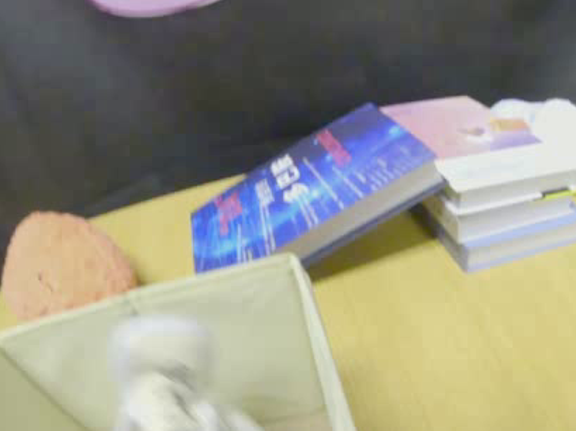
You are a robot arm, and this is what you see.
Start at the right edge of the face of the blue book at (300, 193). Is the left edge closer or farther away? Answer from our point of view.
Farther away
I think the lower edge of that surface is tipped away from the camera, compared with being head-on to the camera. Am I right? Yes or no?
No
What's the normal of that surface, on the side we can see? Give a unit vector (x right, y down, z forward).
(-0.51, -0.65, -0.56)
